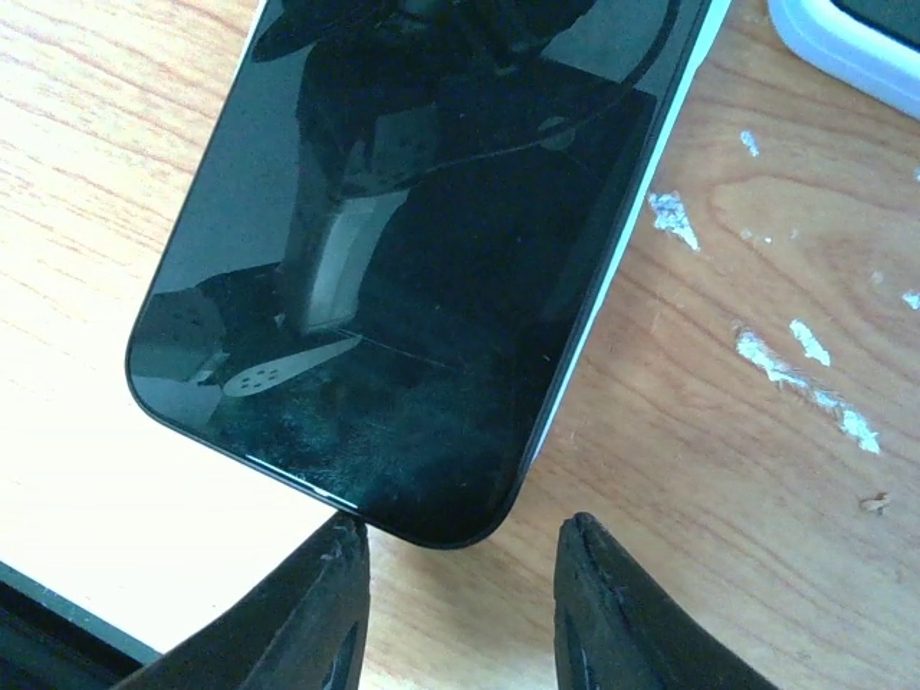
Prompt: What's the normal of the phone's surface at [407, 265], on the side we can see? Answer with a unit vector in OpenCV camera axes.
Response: (-0.12, -0.06, -0.99)

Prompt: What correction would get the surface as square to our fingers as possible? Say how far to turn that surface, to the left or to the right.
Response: turn it right by 7°

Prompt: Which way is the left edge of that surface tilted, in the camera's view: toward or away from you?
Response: away

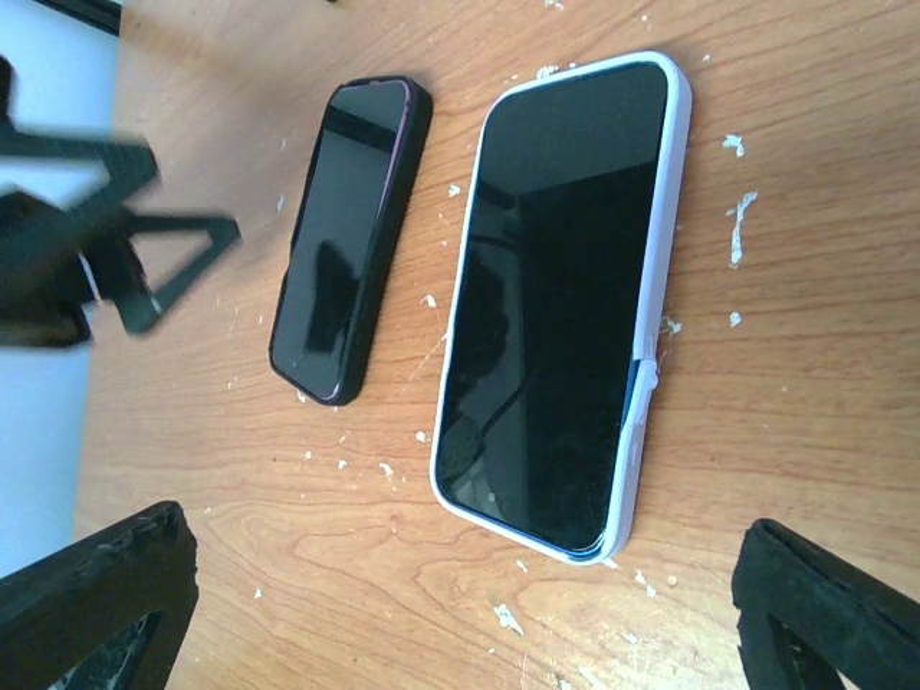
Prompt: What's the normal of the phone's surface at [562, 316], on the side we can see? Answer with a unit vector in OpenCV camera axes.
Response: (-0.69, -0.09, -0.72)

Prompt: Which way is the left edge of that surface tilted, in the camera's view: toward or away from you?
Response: away

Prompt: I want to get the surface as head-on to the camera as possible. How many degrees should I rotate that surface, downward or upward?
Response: turn it down by 9°

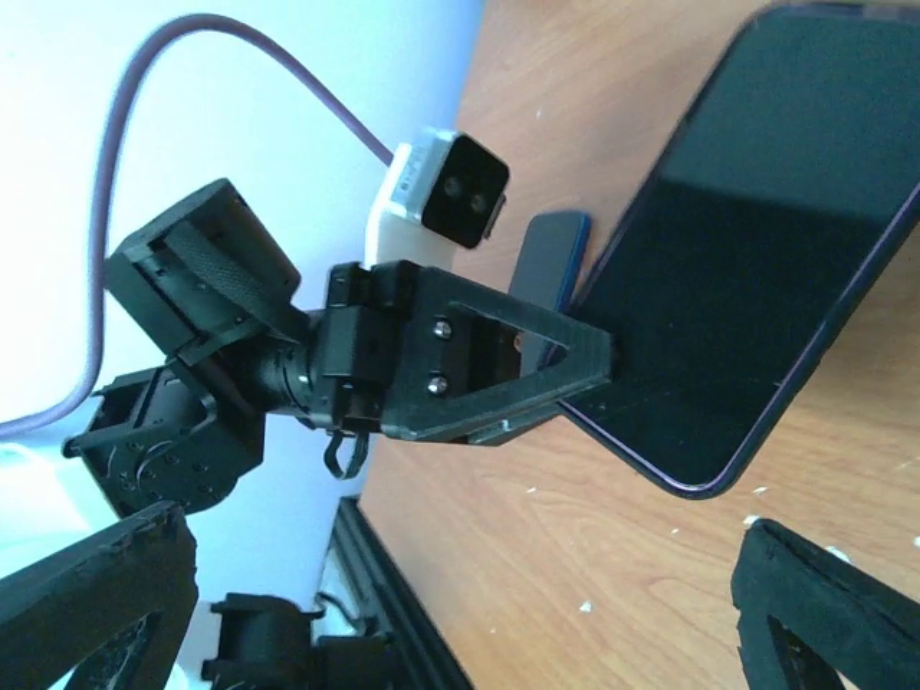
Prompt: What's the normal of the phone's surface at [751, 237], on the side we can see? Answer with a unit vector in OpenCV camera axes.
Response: (-0.70, -0.23, -0.68)

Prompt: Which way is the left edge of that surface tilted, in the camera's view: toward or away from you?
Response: away

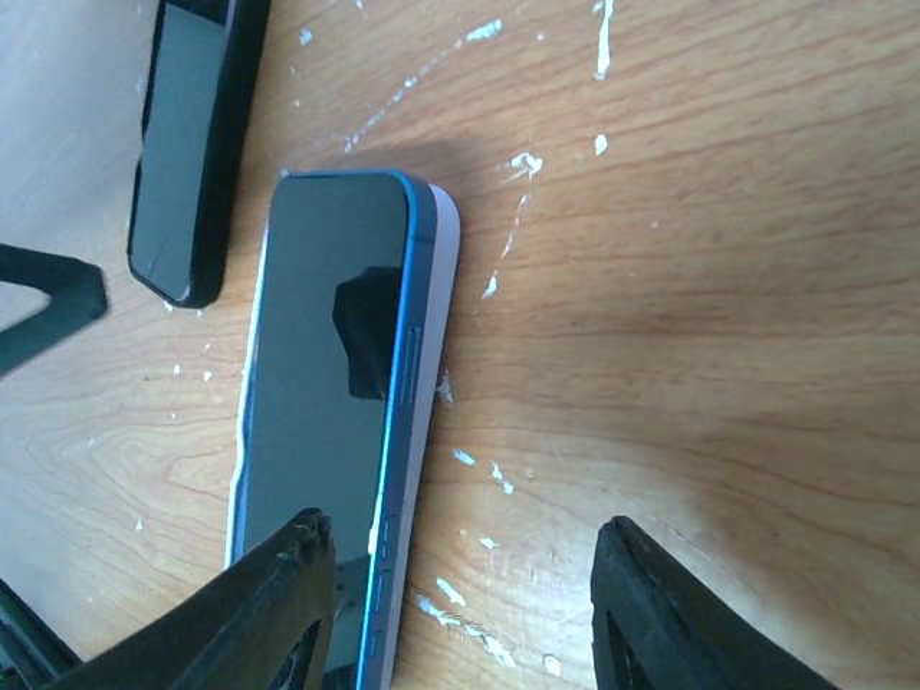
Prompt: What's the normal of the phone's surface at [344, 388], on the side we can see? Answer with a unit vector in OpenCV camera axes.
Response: (-0.67, 0.02, -0.75)

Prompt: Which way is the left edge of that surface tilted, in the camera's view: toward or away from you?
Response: away

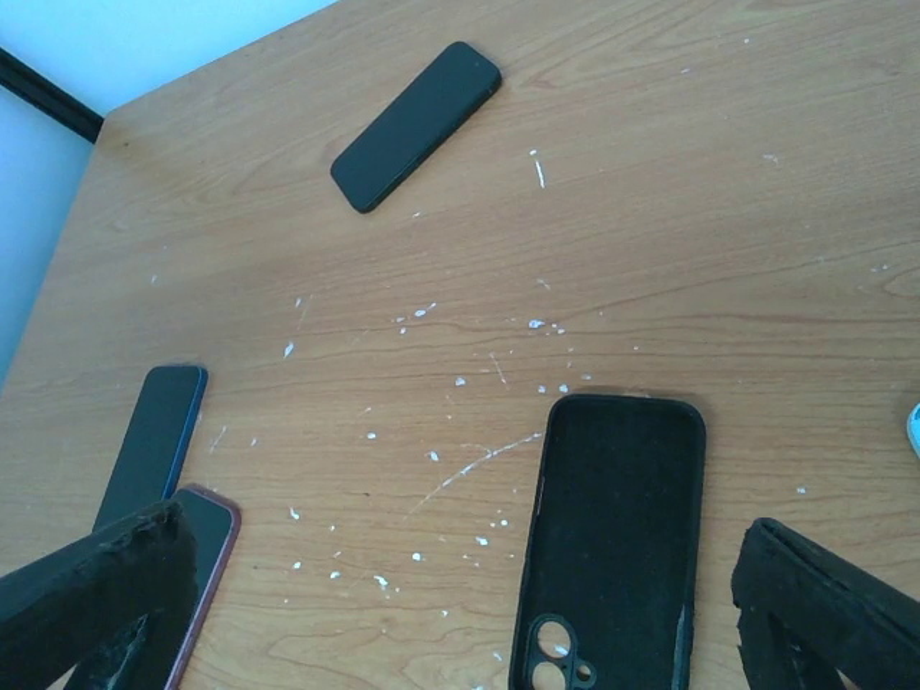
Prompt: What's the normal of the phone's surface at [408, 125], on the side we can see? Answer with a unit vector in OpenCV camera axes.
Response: (-0.46, -0.34, -0.82)

